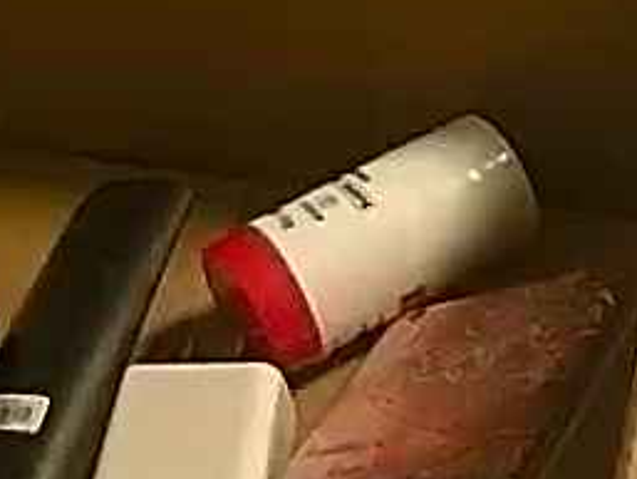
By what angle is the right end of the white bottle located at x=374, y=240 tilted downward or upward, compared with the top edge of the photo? 28° up
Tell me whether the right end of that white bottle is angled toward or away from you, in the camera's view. Away
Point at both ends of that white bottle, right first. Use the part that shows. x=519, y=161 and x=228, y=317
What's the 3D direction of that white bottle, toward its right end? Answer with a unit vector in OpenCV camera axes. (0.86, -0.45, 0.25)
